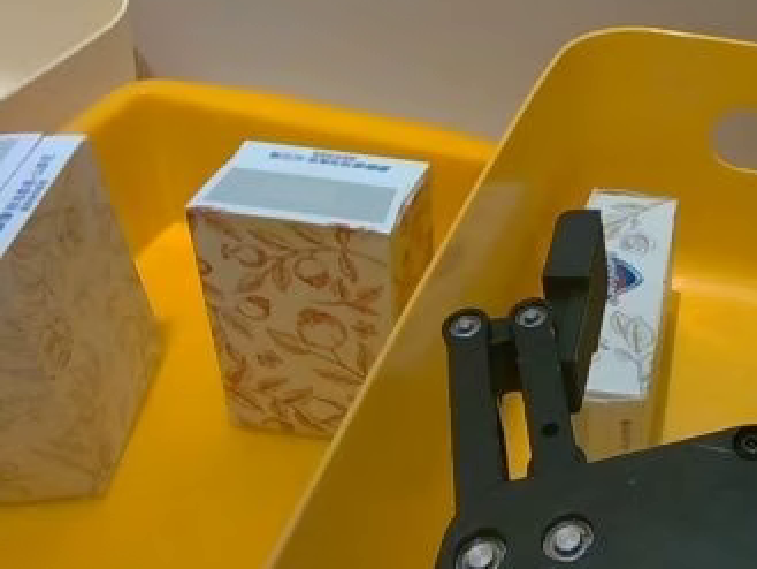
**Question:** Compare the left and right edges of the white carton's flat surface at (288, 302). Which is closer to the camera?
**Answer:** Right.

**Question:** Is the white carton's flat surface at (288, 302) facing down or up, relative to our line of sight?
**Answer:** Down.

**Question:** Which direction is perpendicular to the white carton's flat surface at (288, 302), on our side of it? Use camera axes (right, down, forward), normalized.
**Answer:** (-0.33, 0.67, -0.67)

